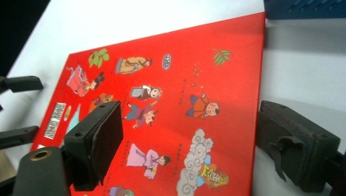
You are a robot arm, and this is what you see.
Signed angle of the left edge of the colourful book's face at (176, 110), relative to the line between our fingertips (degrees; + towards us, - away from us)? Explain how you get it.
Normal (right, down, forward): (-0.48, -0.33, -0.81)
Line between the fingertips: (1.00, 0.01, 0.01)
Result: -29
